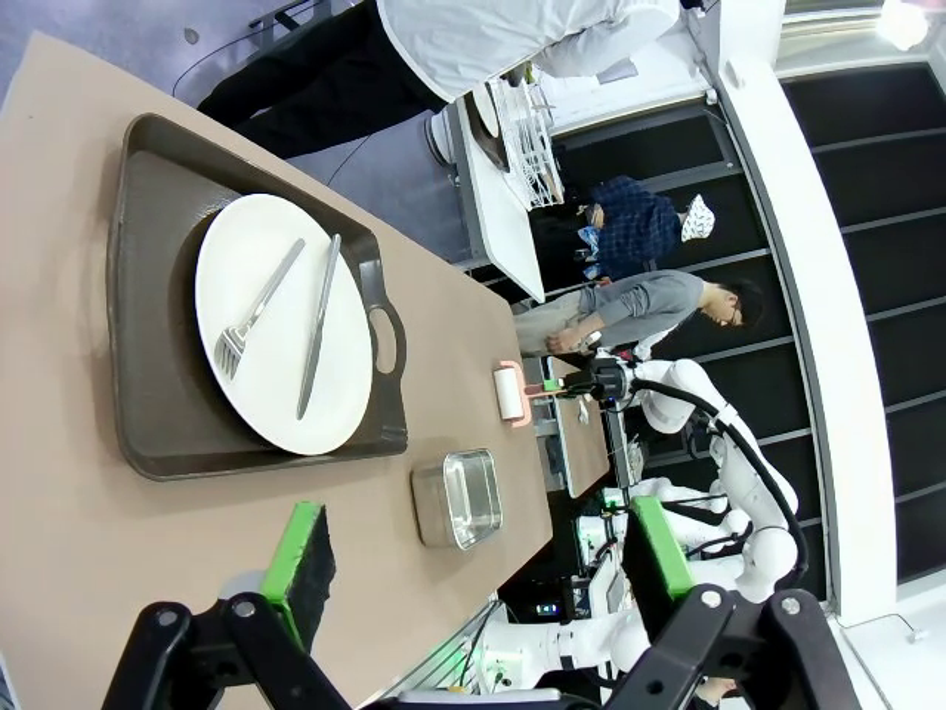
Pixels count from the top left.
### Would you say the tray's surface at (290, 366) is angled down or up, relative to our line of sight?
up

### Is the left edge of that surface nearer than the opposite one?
yes

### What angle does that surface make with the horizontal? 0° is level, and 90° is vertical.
3°

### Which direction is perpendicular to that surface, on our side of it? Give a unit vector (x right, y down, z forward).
[0.89, -0.22, -0.40]

